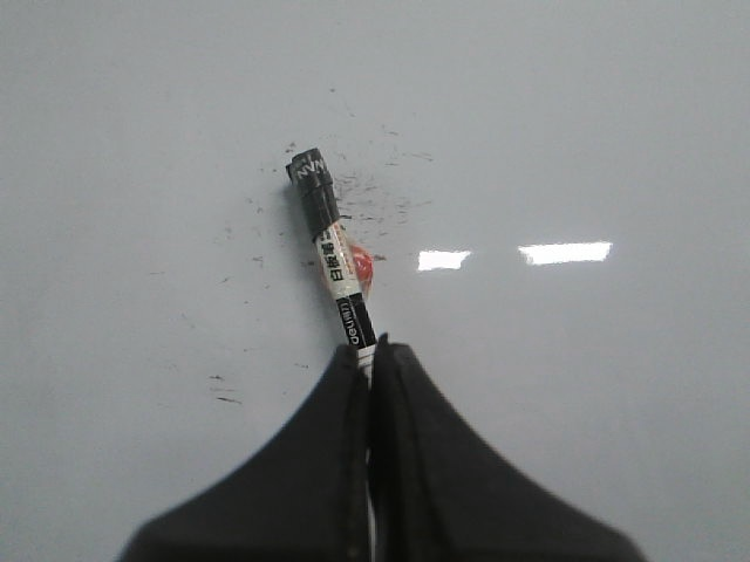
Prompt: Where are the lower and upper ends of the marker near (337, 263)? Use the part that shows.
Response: (372, 373) and (302, 151)

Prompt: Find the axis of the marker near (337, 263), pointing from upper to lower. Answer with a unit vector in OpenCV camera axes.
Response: [0.30, 0.95, -0.04]

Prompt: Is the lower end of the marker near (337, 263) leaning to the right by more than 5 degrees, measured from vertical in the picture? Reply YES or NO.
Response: YES

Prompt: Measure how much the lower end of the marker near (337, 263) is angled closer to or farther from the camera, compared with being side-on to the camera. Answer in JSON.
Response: {"direction": "closer", "degrees": 5}

